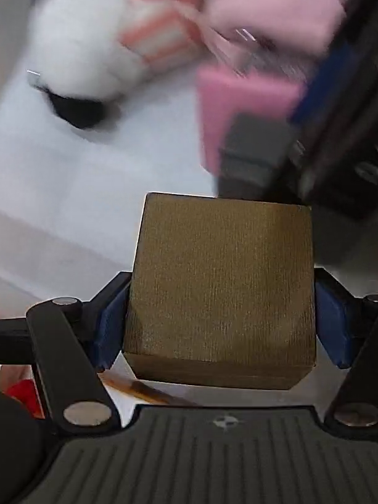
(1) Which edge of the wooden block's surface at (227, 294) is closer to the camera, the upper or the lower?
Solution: lower
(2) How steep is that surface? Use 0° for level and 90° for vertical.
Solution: 17°
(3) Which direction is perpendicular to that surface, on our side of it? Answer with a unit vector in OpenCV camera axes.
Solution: [-0.04, -0.38, -0.92]
